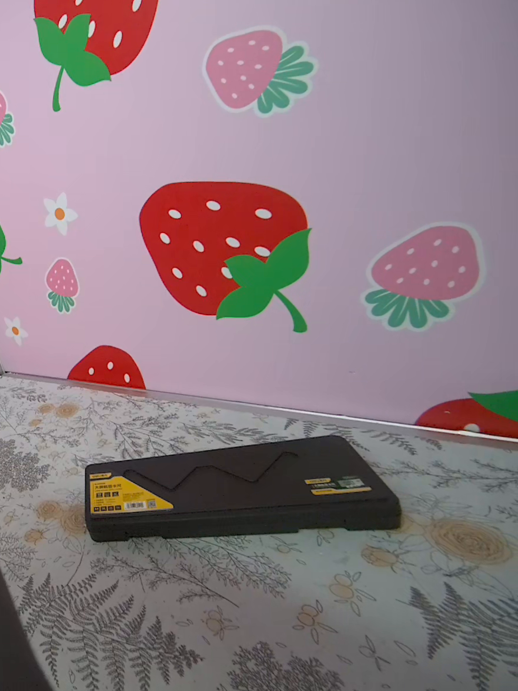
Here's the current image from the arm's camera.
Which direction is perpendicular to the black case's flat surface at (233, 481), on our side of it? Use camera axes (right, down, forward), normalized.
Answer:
[-0.13, -0.88, -0.46]
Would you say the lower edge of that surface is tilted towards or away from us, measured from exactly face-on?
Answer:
Towards us.
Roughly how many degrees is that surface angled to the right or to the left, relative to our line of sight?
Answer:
To the left by 7 deg.
